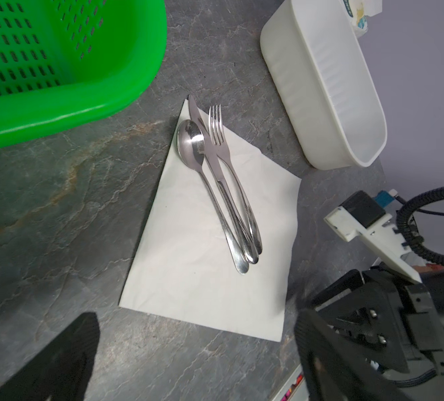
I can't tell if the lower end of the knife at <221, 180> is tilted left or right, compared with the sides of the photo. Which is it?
Right.

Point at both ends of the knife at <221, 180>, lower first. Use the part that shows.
<253, 264> and <188, 95>

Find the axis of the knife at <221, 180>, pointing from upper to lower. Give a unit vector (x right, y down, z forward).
x=0.38, y=0.92, z=0.12

